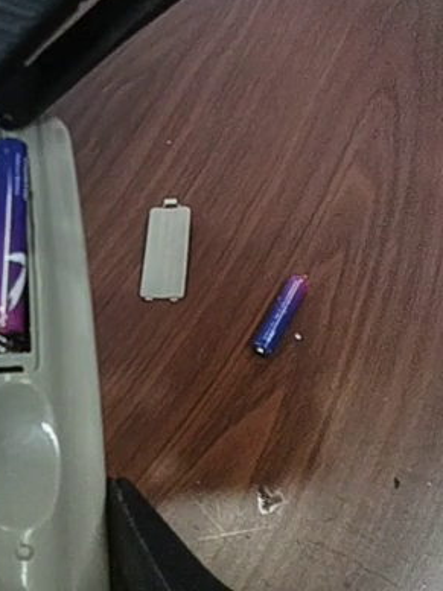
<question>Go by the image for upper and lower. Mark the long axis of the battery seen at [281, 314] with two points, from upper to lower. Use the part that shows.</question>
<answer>[302, 274] and [259, 353]</answer>
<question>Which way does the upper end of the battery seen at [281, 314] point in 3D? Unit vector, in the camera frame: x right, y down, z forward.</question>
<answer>[0.48, -0.75, 0.45]</answer>
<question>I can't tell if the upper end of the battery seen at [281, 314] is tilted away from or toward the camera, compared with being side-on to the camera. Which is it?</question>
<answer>Away from the camera</answer>
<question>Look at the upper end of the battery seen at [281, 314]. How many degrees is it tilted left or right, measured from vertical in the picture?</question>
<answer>28° right</answer>
